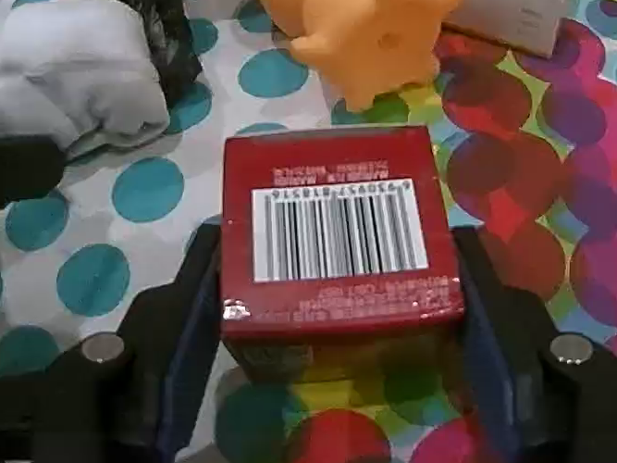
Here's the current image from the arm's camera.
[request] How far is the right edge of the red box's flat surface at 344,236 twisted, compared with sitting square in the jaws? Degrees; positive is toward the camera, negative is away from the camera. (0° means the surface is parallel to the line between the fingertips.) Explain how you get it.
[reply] Normal (right, down, forward): (-0.03, -0.42, -0.91)
Line between the fingertips: (1.00, 0.01, -0.04)
Result: -1
